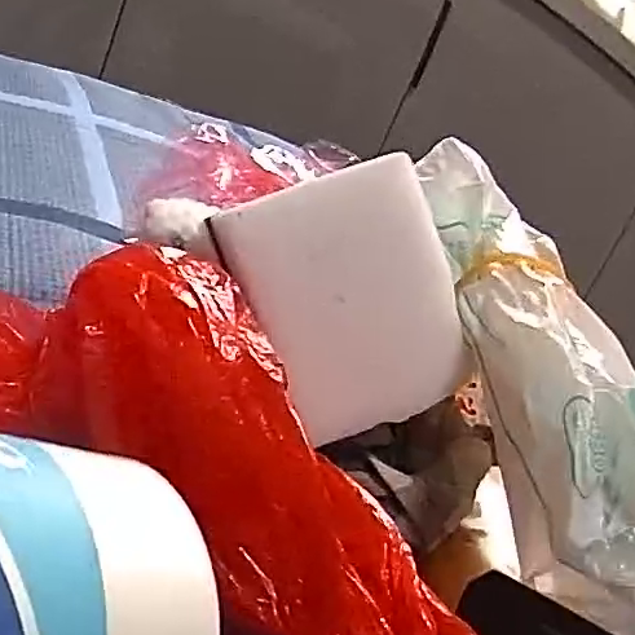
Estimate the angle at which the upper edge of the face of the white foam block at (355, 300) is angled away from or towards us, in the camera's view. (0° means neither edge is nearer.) 1° towards us
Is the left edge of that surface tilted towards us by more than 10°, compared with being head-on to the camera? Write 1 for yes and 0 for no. 1
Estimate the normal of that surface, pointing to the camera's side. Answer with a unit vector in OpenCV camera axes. (0.38, 0.04, -0.92)
